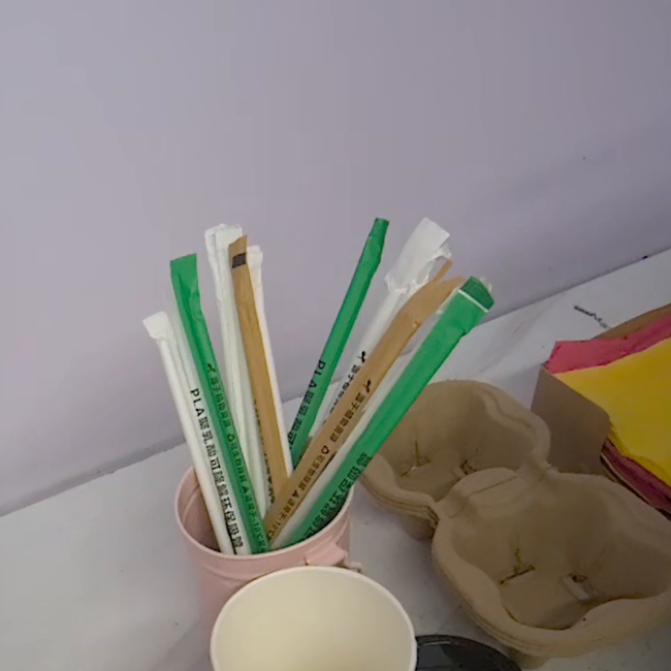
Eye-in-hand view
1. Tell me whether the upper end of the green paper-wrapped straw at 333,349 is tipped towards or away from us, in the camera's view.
Towards us.
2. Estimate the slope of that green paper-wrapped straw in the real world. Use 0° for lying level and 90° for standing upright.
59°.
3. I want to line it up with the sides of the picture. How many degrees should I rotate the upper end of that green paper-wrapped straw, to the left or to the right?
Turn it to the left by 22°.
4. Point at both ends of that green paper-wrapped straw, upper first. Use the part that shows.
386,219 and 287,463
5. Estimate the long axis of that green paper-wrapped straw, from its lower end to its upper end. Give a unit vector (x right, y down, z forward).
[0.34, -0.92, -0.18]
